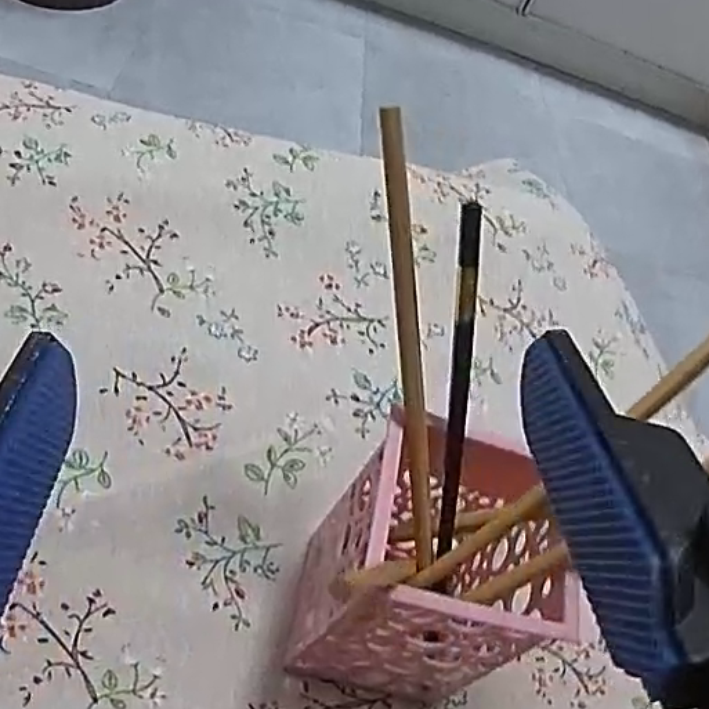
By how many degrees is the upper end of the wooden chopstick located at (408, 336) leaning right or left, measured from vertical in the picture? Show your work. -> Ends: upper (388, 105); lower (425, 565)
Result: Left by 5 deg
